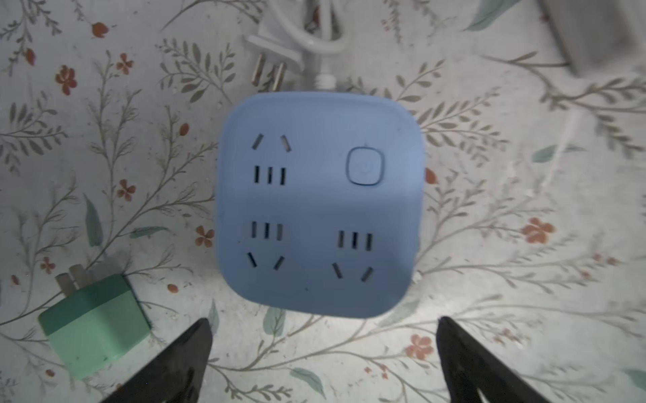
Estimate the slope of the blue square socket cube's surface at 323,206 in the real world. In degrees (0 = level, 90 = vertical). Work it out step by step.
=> Normal (right, down, forward): (-0.12, 0.09, -0.99)
Up: (-0.13, 0.09, -0.99)
Result: 1 degree.
